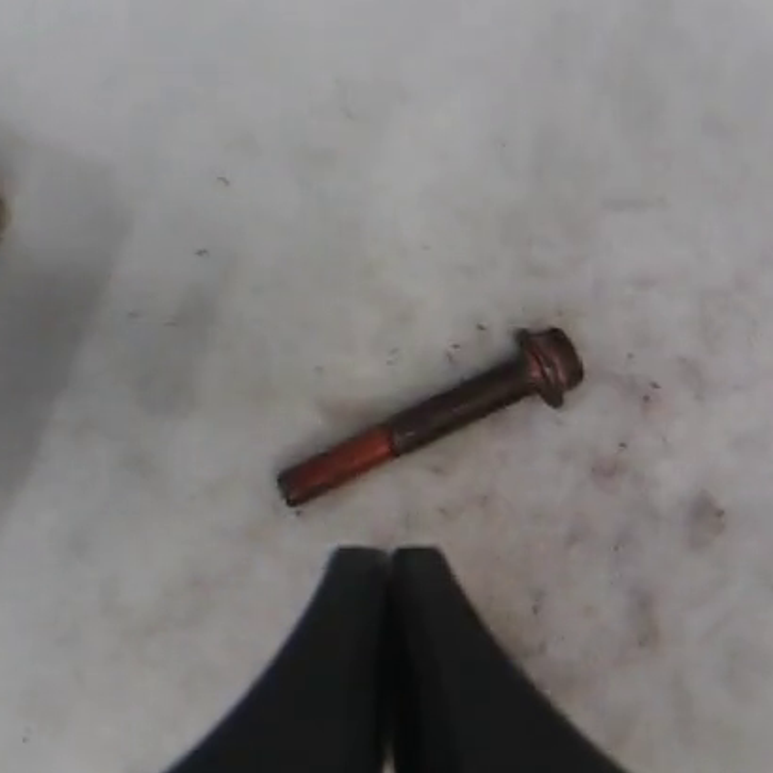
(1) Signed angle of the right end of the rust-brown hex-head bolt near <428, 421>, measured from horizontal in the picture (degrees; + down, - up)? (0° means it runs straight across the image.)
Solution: -26
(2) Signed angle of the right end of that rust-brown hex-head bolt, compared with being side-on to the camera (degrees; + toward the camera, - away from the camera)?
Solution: 3
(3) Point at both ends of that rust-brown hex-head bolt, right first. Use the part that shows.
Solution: <575, 351> and <281, 492>
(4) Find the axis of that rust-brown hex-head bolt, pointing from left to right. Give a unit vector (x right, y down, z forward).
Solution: (0.90, -0.44, -0.08)
